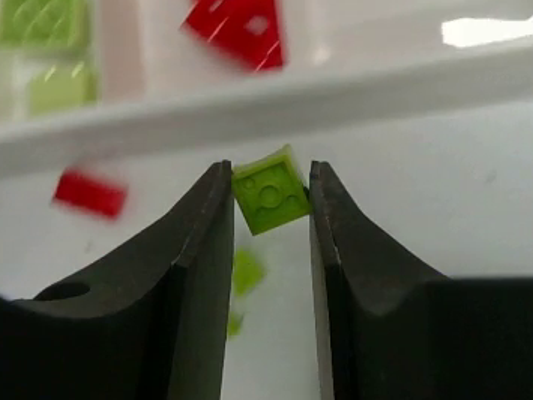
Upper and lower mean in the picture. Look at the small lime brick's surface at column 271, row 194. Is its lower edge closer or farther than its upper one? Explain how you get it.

Normal (right, down, forward): x=-0.04, y=0.20, z=-0.98
Result: Farther

